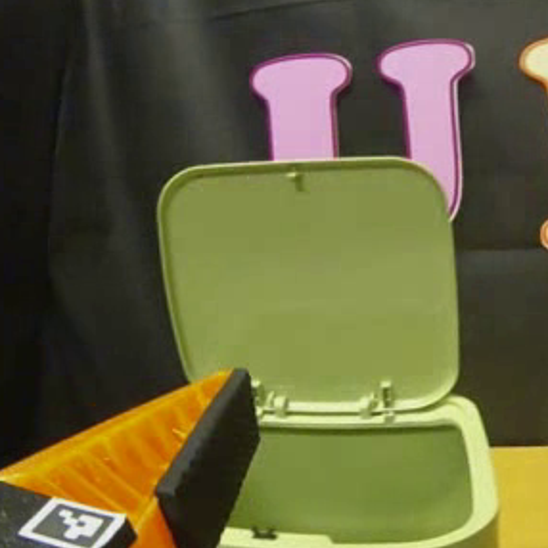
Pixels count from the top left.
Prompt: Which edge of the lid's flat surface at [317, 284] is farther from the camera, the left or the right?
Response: left

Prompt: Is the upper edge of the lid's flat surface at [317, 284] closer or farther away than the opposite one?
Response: closer

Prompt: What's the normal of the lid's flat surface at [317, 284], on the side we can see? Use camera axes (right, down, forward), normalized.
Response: x=-0.21, y=0.30, z=-0.93

